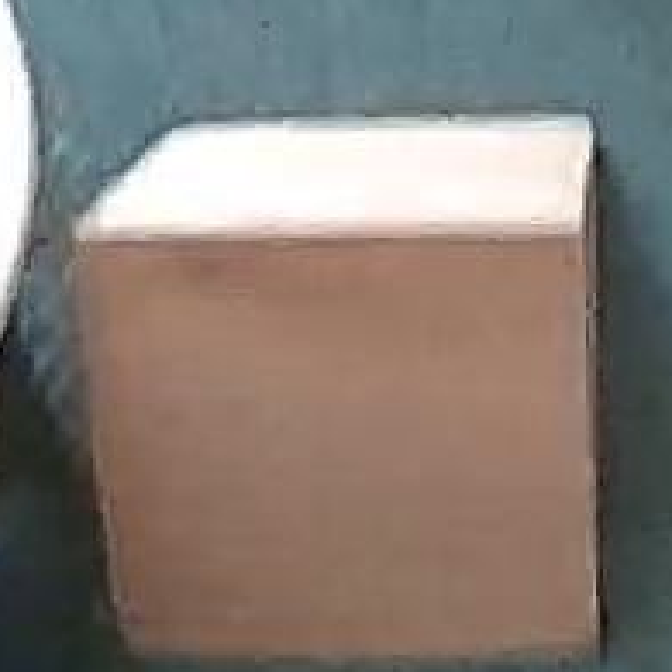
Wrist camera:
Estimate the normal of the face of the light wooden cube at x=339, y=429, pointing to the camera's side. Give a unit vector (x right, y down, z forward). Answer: x=-0.14, y=0.32, z=-0.94
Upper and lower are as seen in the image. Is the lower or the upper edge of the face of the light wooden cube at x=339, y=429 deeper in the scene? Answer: The lower edge
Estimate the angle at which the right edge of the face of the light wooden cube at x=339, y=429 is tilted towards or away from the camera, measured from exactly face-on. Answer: 9 deg towards the camera
